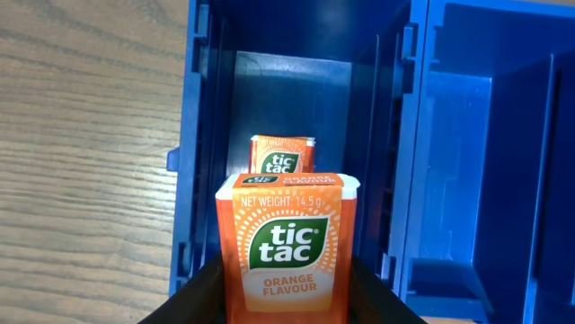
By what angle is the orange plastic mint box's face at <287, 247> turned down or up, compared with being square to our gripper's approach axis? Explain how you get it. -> Normal (right, down, forward): x=-0.01, y=0.13, z=-0.99
Fingers: x=0.05, y=-0.45, z=0.89
Result: 19 deg up
